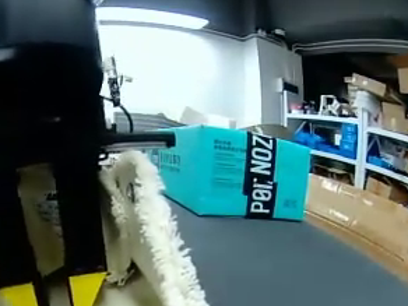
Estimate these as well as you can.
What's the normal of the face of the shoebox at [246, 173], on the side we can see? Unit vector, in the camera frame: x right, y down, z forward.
x=0.42, y=0.05, z=-0.91
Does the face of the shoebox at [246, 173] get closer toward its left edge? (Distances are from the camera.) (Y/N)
Y
